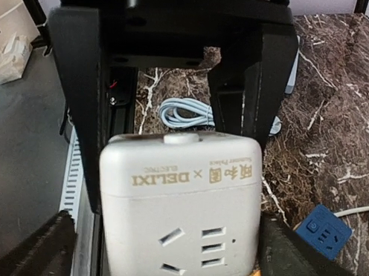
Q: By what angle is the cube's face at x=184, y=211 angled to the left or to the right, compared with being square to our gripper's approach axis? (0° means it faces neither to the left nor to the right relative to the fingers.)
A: right by 10°
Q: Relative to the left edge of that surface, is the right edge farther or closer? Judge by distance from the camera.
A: farther
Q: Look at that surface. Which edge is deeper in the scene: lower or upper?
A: lower
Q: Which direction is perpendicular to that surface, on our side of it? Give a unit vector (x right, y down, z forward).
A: (0.21, 0.10, -0.97)
